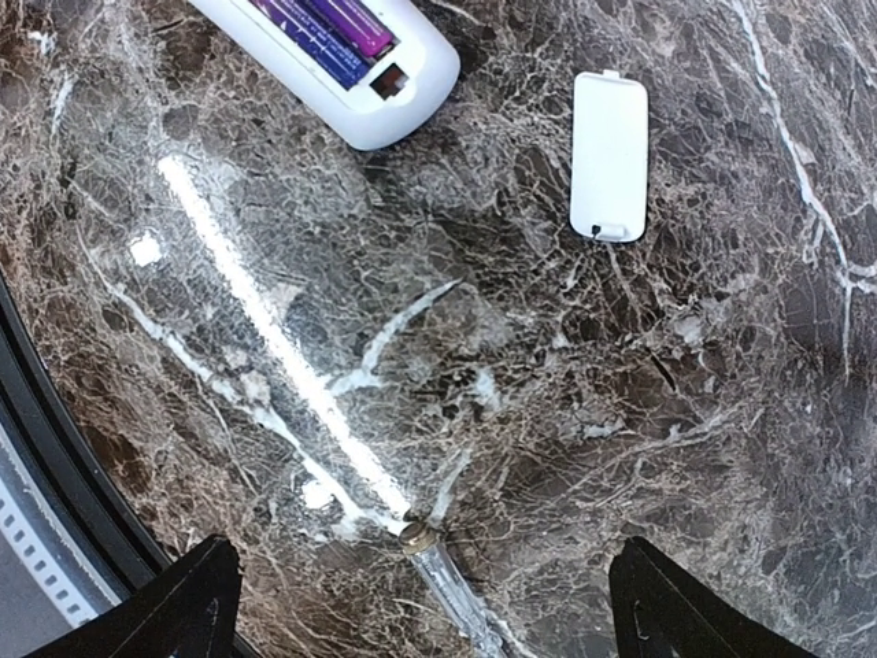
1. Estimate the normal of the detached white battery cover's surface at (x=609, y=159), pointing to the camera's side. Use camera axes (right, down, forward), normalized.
(-0.07, 0.09, -0.99)
